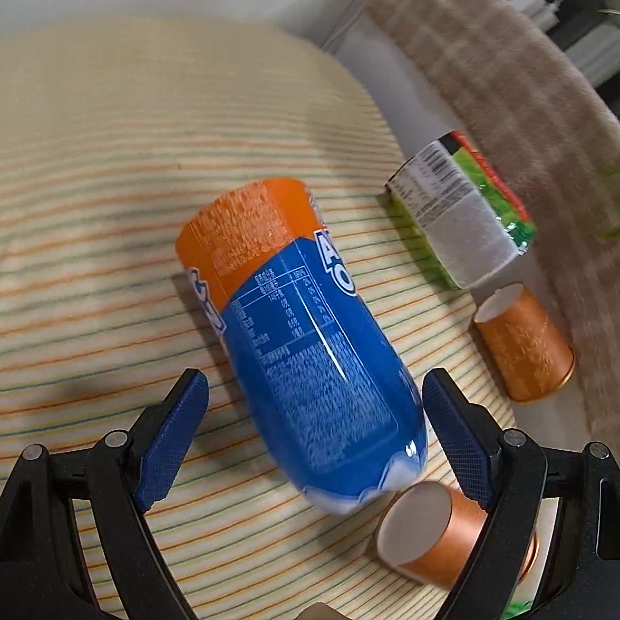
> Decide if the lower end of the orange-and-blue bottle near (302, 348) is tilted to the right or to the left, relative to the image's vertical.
right
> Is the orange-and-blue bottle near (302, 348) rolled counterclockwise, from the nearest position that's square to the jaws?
yes
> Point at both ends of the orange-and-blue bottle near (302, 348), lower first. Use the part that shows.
(385, 498) and (225, 193)
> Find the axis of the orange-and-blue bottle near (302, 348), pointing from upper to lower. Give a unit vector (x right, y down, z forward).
(0.46, 0.88, -0.11)
